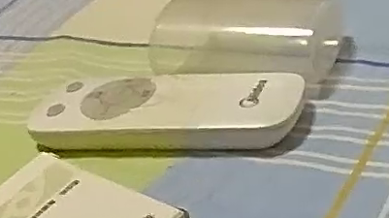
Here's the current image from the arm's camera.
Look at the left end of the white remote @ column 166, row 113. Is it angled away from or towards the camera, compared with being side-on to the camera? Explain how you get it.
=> Ends: left column 27, row 119; right column 306, row 111
Axis, right to left (right, down, forward): x=-0.91, y=0.01, z=0.40
Result: away
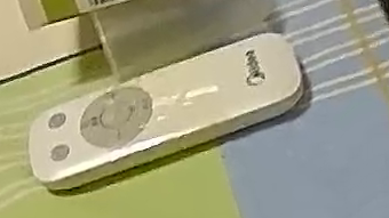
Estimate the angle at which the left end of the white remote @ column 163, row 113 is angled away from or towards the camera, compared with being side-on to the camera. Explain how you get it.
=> Ends: left column 28, row 161; right column 299, row 67
Axis, right to left (right, down, forward): x=-0.94, y=0.32, z=0.08
Result: away by 7 degrees
